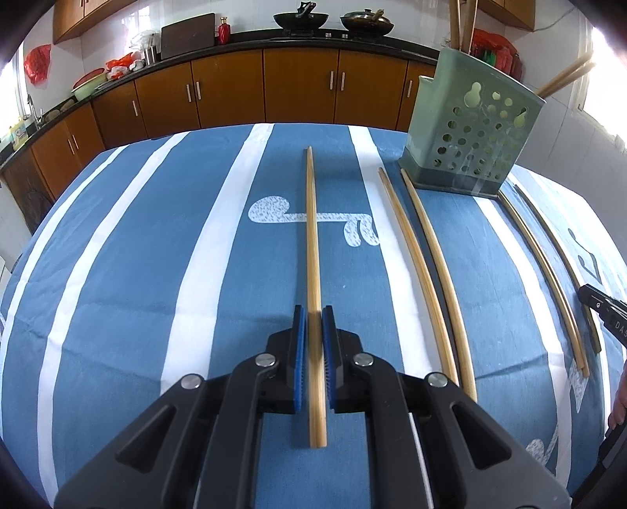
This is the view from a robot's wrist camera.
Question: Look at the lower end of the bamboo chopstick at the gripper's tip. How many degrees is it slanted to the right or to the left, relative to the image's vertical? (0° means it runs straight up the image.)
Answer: Right by 2°.

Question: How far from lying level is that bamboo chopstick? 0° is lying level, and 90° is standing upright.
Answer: 1°.

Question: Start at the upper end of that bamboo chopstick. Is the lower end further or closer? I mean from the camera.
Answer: Closer.

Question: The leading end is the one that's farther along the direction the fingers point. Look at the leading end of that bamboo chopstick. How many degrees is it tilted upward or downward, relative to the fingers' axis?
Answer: Up by 35°.

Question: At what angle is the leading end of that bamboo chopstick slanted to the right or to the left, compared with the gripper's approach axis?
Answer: Left by 1°.

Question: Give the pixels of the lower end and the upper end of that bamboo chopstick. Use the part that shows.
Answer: (x=318, y=448) and (x=309, y=146)

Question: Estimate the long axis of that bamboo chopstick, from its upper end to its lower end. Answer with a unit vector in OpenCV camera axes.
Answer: x=0.02, y=0.77, z=-0.64

